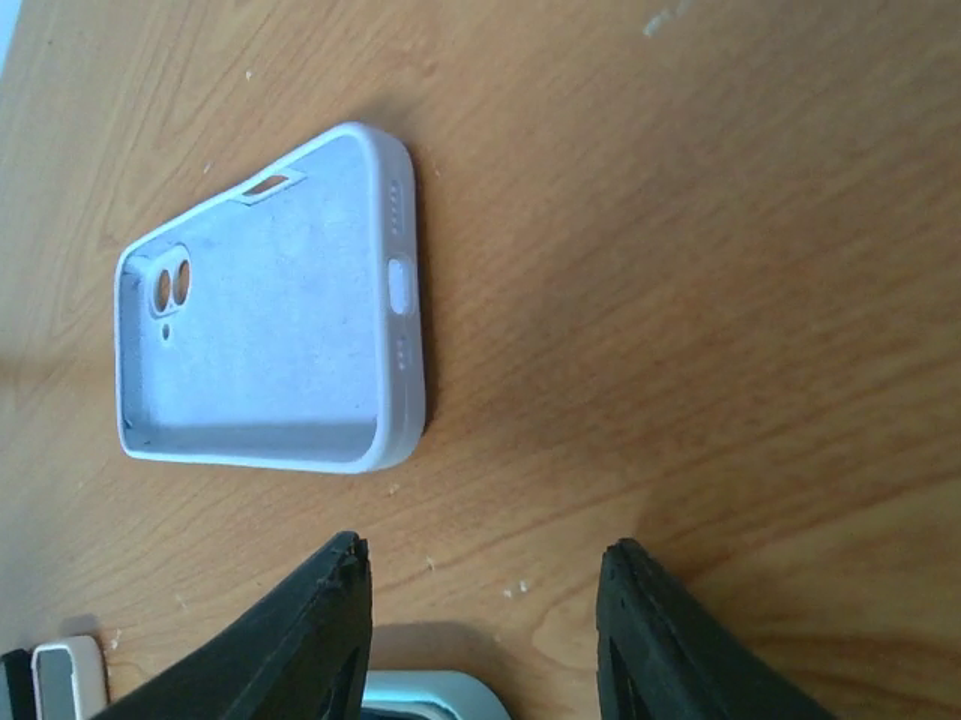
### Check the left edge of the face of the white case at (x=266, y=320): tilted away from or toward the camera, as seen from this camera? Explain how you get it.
Normal (right, down, forward): [-0.65, 0.02, -0.76]
Result: Away from the camera.

